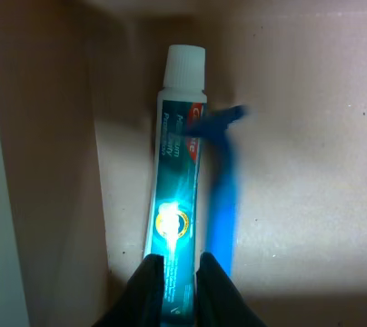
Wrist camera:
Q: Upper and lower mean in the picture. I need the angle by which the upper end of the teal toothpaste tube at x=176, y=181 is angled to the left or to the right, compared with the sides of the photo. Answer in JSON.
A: {"direction": "right", "degrees": 2}
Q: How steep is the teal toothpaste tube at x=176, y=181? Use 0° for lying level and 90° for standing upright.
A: 1°
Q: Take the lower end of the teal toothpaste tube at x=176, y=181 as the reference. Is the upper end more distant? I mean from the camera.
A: nope
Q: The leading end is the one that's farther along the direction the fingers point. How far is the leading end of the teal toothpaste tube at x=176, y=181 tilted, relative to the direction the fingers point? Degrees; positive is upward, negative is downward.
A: 73
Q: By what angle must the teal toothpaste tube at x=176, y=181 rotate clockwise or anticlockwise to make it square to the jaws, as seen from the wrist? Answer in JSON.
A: {"turn": "anticlockwise", "degrees": 1}
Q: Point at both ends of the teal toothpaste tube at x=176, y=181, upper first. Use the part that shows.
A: x=180, y=45 and x=172, y=324
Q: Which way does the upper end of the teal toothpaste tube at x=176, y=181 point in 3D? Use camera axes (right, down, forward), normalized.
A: [0.03, -0.99, -0.16]
